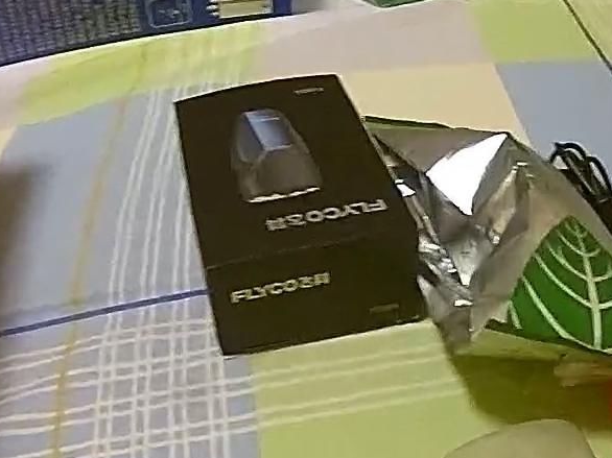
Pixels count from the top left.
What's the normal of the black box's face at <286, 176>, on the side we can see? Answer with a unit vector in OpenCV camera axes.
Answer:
[-0.06, -0.77, -0.63]
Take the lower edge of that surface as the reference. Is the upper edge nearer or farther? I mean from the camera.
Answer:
Farther.
